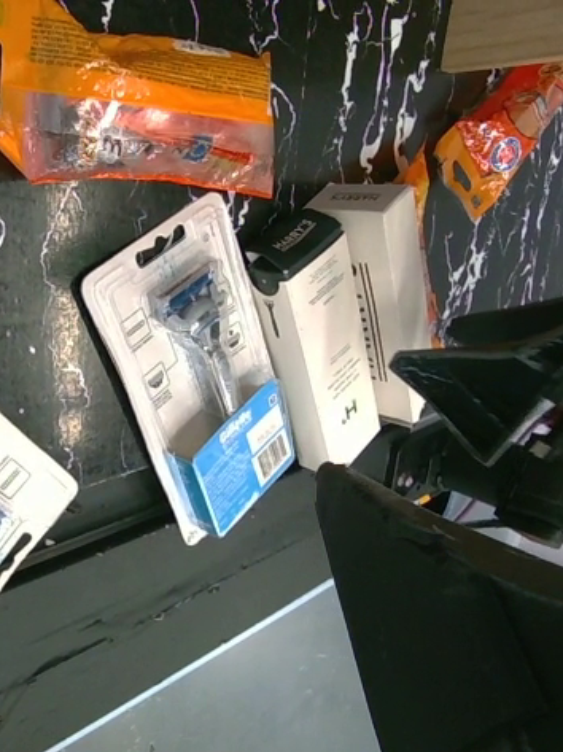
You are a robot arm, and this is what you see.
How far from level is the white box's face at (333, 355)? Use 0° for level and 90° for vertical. 3 degrees.
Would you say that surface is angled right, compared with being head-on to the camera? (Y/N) Y
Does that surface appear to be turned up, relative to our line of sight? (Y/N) N
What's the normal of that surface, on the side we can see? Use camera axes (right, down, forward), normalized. [0.74, 0.28, -0.61]
